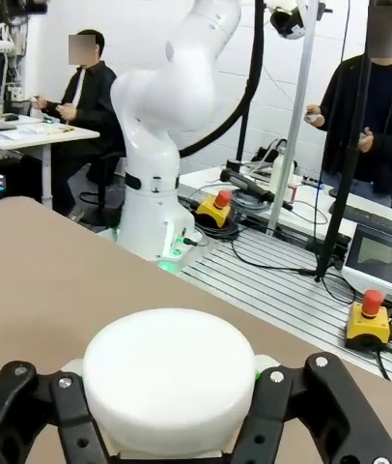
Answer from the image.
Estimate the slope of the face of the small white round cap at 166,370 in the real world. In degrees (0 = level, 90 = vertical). 5 deg
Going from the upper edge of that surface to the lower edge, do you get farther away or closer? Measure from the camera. closer
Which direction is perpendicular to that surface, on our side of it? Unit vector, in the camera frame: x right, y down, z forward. (0.03, -0.88, -0.46)
